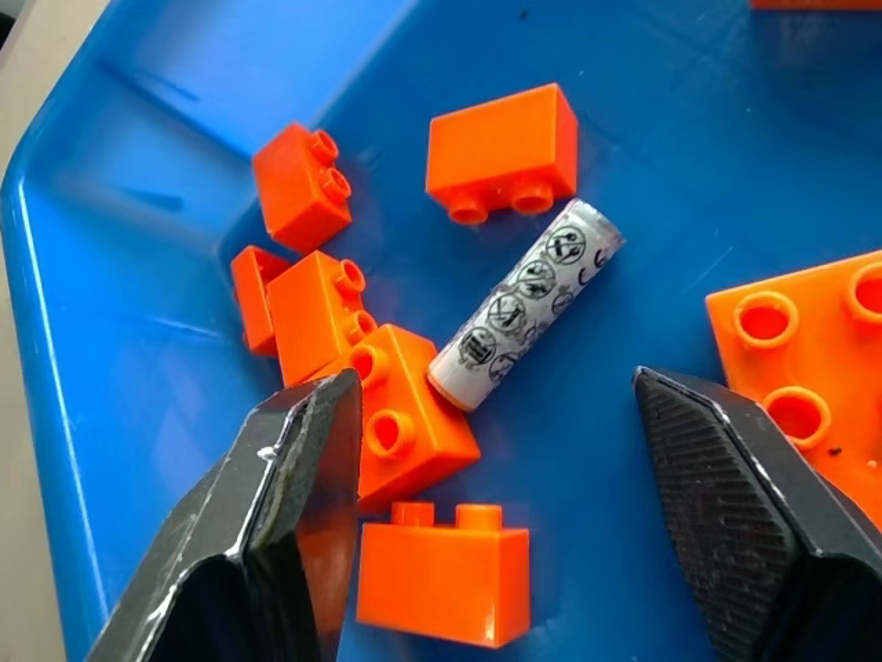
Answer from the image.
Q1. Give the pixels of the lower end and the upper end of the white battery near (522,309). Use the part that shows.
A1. (443,395) and (605,218)

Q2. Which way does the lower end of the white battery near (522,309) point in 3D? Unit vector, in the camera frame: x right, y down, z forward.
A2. (-0.65, 0.74, 0.17)

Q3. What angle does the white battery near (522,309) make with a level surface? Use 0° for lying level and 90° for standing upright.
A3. 0 degrees

